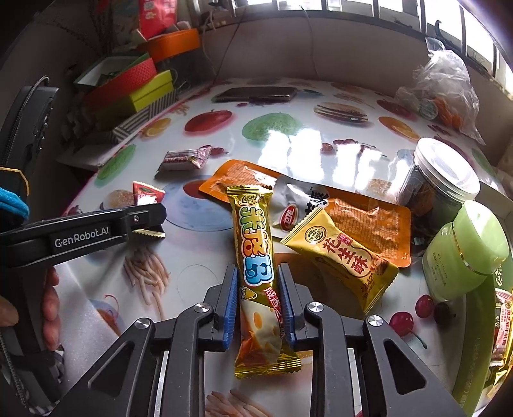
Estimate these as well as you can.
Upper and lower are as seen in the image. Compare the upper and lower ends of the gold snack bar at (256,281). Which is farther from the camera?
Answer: The upper end.
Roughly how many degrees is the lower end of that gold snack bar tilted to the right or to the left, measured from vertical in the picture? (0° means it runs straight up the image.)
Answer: 5 degrees to the right.
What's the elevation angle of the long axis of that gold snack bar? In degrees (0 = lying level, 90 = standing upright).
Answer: 3 degrees.
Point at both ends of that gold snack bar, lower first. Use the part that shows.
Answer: (266,376) and (247,184)
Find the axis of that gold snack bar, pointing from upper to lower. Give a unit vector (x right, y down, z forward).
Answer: x=0.09, y=0.79, z=-0.60
